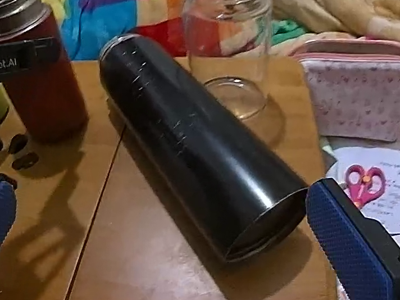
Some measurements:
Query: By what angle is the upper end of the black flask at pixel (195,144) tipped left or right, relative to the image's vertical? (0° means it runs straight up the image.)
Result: 40° left
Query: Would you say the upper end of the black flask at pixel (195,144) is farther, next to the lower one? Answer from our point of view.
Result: yes
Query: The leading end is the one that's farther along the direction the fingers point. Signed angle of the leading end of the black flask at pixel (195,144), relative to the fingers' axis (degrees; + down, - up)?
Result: -20
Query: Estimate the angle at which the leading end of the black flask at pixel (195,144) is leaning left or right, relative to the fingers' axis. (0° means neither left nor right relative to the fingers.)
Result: 28° left
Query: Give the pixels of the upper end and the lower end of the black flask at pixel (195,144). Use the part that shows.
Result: (112,44) and (277,243)
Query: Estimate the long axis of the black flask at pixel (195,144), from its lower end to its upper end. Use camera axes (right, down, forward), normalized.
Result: x=-0.53, y=-0.63, z=0.57
